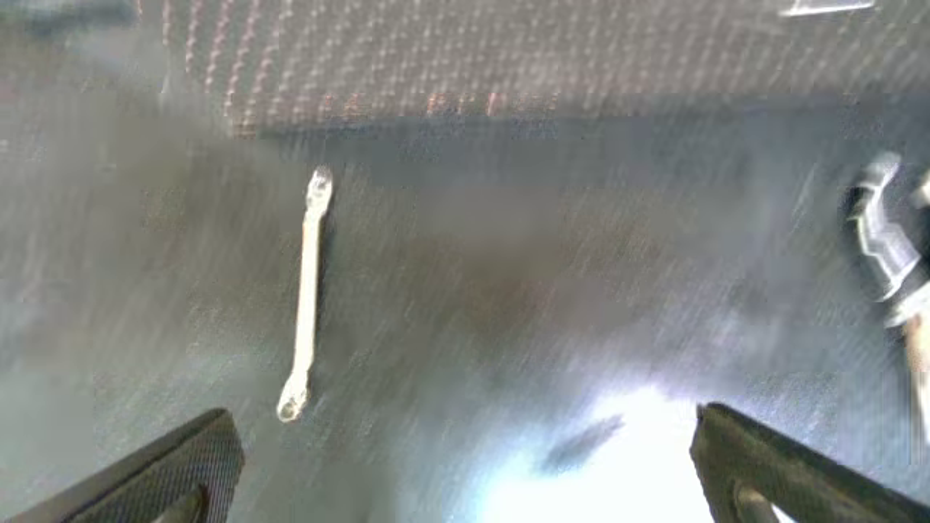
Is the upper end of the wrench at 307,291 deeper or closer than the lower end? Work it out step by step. Ends: upper 319,165; lower 296,422
Axis, lower to upper (right, down, forward): [0.00, -0.96, 0.26]
Result: Deeper.
